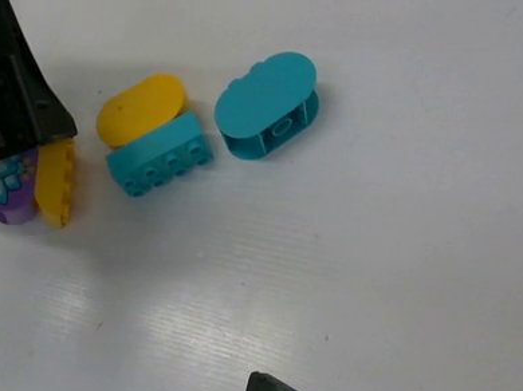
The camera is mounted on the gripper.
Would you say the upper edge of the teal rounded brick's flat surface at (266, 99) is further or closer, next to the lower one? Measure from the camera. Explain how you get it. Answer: Normal (right, down, forward): x=-0.16, y=-0.37, z=-0.91
Result: Further
